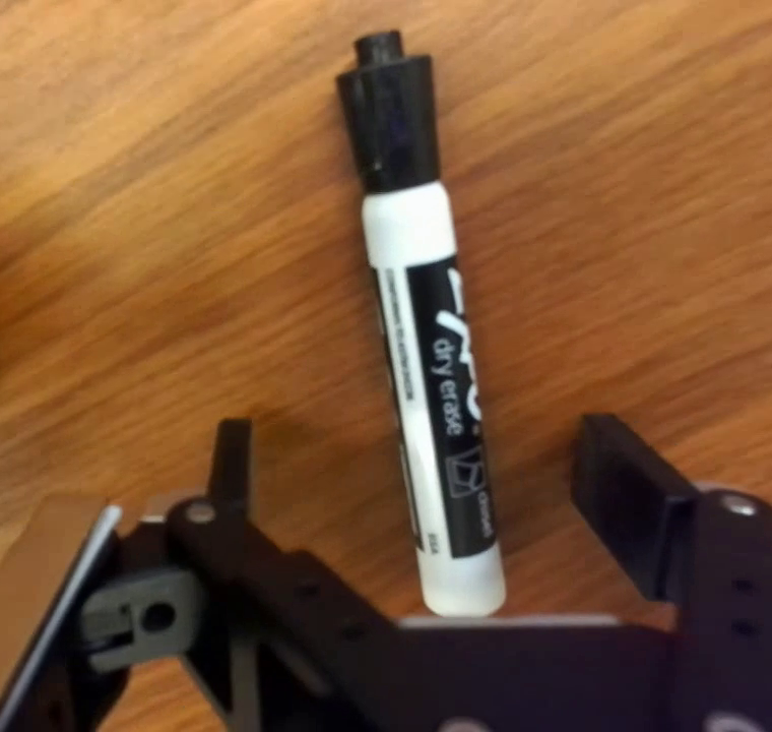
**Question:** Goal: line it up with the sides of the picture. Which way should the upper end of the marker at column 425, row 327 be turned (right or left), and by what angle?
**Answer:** turn it right by 10 degrees

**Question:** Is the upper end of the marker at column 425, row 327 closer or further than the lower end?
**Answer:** closer

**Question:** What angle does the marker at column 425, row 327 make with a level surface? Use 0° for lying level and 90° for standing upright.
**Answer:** 0 degrees

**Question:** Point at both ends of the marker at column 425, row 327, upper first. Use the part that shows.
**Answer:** column 375, row 33 and column 475, row 617

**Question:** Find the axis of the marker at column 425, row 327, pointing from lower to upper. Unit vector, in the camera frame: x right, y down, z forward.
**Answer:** x=-0.18, y=-0.95, z=-0.27

